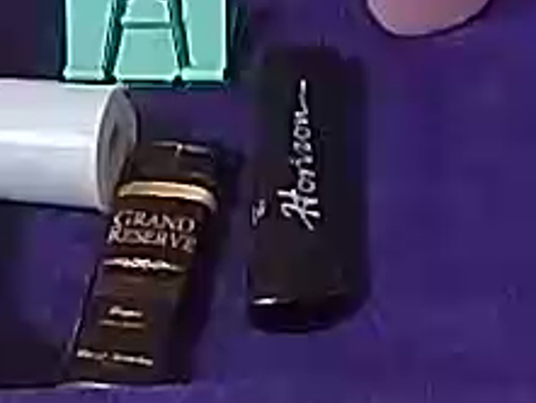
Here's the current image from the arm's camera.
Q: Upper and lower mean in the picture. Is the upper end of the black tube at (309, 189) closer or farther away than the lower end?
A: farther away
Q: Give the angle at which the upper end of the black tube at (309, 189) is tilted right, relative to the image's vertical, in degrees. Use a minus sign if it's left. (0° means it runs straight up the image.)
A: 3
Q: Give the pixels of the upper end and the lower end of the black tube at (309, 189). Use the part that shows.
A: (317, 44) and (301, 334)
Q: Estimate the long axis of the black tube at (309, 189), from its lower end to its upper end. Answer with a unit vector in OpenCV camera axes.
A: (0.06, -0.75, 0.66)
